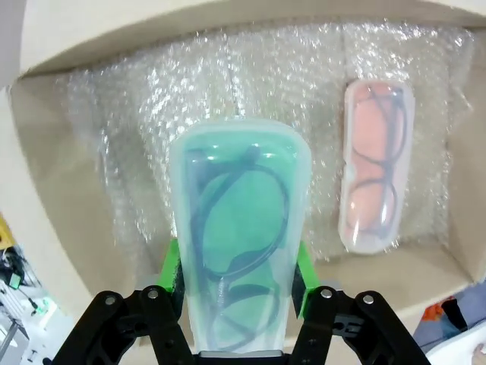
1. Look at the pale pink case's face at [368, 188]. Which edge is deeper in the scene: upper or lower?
lower
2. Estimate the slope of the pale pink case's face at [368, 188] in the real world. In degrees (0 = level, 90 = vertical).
7°
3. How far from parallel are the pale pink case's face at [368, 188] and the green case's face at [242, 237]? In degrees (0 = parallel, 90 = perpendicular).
13°
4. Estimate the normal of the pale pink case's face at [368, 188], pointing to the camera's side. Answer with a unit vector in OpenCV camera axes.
(-0.11, 0.41, -0.91)
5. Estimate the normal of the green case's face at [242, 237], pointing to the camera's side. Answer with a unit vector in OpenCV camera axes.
(0.03, 0.24, -0.97)
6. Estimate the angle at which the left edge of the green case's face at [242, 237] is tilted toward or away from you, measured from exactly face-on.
2° toward
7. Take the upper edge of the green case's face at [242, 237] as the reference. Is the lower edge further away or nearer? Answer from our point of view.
further away
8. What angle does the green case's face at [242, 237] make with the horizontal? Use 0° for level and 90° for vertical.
11°
